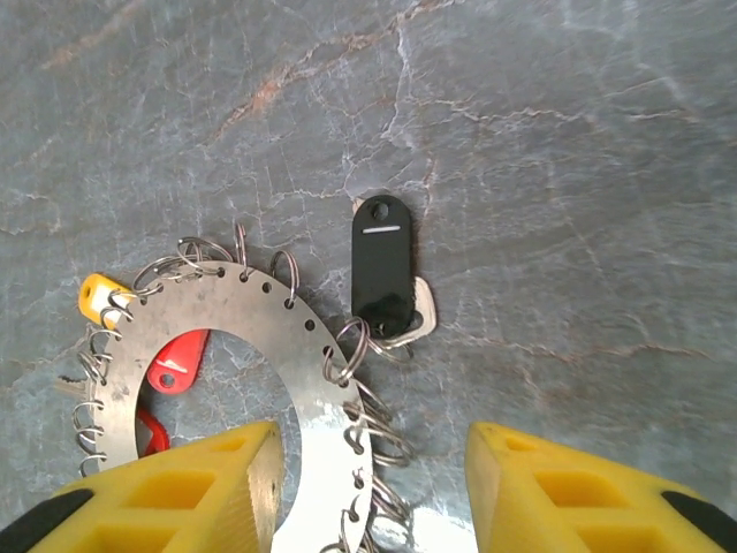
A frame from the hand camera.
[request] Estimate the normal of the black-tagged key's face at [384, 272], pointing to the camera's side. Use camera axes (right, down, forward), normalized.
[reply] (-0.47, -0.08, -0.88)
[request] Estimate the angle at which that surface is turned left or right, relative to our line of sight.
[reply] 26° left
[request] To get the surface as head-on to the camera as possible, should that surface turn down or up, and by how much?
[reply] Turn it 6° down
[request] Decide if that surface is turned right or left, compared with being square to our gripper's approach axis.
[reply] Left
